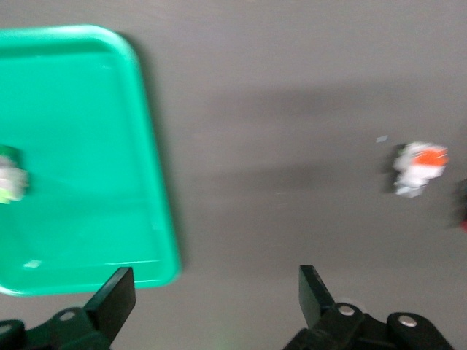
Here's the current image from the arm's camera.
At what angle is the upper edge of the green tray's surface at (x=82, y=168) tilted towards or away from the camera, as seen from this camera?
26° towards
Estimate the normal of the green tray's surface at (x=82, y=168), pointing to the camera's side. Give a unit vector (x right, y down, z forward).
[0.02, 0.42, -0.91]
